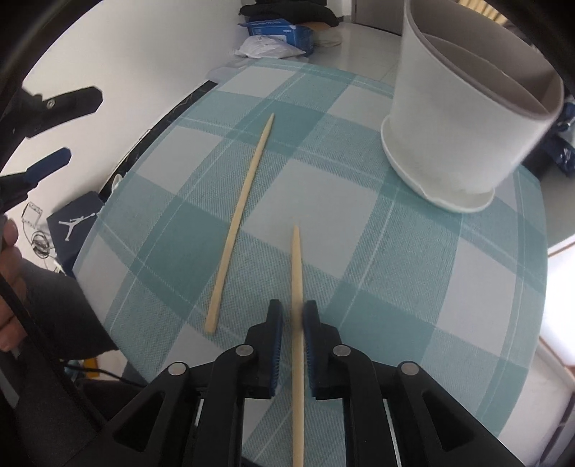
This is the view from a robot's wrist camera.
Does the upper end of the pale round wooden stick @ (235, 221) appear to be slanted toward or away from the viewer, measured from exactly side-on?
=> away
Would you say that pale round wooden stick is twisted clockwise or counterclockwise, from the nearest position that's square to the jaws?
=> CW
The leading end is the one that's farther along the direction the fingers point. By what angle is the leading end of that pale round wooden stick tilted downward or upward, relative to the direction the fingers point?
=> up by 56 deg
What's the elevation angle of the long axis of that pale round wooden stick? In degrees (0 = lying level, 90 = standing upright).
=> 1 deg
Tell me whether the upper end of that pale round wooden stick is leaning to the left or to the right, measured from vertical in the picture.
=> right
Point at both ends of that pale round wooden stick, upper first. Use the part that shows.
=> (273, 113) and (209, 333)
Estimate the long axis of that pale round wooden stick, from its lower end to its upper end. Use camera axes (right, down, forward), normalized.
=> x=0.17, y=-0.91, z=0.39
